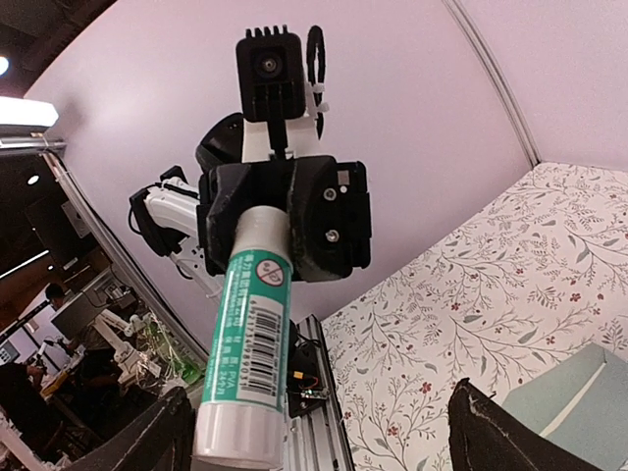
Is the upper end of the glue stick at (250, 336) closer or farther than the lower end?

Farther.

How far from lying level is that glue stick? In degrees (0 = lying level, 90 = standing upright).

22°.

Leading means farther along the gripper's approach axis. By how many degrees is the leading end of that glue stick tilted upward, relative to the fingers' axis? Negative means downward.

21

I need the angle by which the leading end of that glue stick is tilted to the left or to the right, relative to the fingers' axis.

To the right by 2°.

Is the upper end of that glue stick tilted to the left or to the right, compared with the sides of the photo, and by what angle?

To the right by 8°.

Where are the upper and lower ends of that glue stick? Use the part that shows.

(270, 207) and (235, 467)

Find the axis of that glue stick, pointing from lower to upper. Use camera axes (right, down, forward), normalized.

(0.02, -0.72, 0.69)

